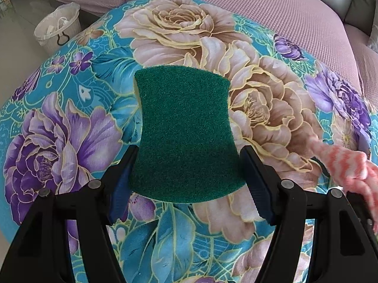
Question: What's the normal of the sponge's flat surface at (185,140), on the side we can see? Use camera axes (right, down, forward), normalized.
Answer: x=0.13, y=-0.35, z=-0.93

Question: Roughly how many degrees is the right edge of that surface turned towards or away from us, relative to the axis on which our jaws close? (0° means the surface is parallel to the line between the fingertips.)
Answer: 7 deg away

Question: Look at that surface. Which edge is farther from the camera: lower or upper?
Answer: Upper

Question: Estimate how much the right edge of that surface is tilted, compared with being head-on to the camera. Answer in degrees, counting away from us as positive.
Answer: 7

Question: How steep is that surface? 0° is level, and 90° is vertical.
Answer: 4 deg

